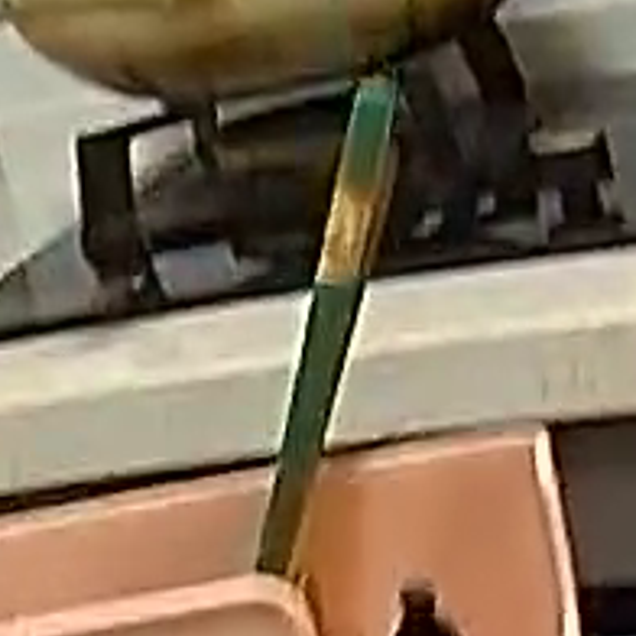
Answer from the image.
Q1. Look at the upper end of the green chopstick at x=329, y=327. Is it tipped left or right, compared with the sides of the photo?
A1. right

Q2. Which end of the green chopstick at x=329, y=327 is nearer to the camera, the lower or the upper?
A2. upper

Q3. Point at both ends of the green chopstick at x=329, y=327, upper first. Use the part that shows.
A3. x=388, y=77 and x=270, y=578

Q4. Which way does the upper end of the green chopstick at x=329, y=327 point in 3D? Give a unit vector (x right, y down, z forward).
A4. (0.22, -0.95, -0.21)

